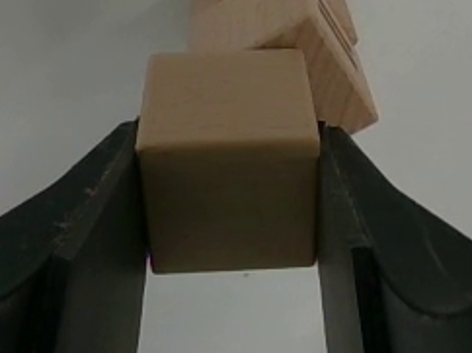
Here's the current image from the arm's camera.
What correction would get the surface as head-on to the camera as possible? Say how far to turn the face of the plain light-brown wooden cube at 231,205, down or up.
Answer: Turn it 42° up
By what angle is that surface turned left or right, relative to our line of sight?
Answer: 0°
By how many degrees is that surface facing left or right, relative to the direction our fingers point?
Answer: 2° right
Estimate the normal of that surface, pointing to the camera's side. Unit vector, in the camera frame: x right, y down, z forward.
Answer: x=0.00, y=0.65, z=-0.76
